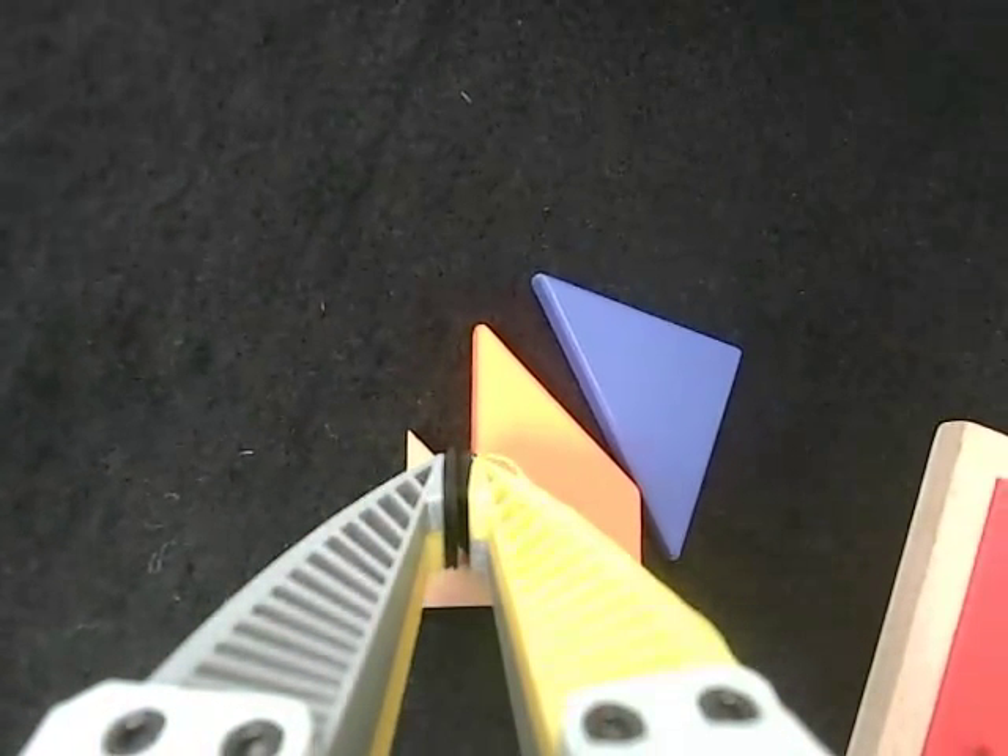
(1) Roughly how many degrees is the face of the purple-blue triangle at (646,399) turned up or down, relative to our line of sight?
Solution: 4° up
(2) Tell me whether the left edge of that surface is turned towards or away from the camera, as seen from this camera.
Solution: towards
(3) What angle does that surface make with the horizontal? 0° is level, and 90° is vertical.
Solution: 2°
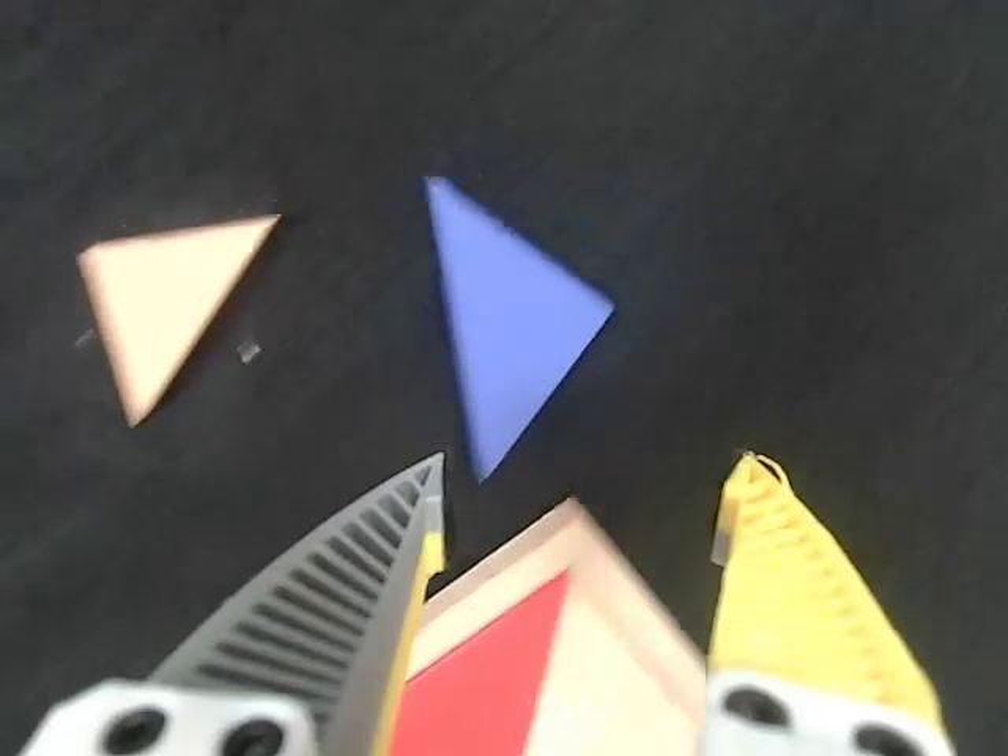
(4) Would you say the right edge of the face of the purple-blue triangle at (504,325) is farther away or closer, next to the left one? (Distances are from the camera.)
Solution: farther away
